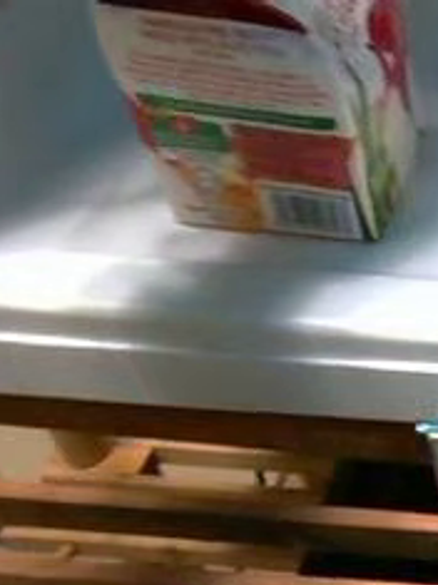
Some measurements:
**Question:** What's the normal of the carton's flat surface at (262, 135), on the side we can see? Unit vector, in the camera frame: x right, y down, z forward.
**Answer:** x=-0.31, y=0.67, z=-0.68

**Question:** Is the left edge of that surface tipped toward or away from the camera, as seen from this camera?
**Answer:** Away.

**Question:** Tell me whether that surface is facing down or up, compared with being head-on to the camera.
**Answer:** Down.

